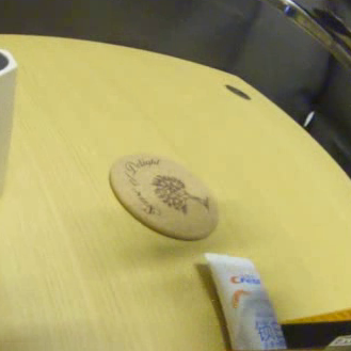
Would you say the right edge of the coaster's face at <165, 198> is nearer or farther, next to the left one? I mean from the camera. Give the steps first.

Normal (right, down, forward): (0.44, -0.73, -0.53)
Result: Farther.

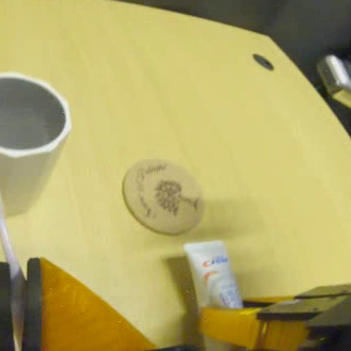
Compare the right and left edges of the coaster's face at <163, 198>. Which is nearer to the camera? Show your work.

Normal (right, down, forward): (0.47, -0.50, -0.73)
Result: The left edge.

